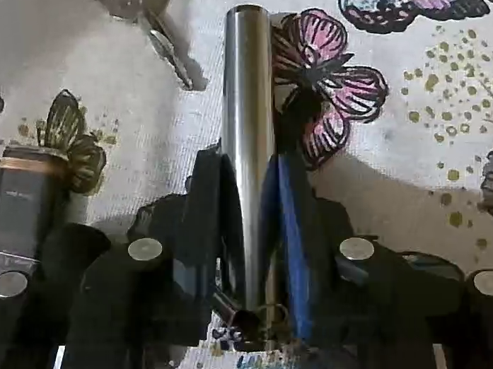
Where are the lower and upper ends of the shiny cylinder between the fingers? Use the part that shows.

x=247, y=311 and x=247, y=5

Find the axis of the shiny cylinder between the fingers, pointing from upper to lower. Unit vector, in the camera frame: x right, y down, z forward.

(0.00, 0.96, -0.27)

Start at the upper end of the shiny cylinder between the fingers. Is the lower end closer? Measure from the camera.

Yes.

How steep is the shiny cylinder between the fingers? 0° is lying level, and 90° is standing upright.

2 deg.

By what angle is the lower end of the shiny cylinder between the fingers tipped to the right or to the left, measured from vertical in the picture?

0 deg.

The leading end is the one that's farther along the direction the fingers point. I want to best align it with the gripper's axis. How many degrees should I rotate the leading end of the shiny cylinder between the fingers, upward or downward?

Turn it down by 43 deg.

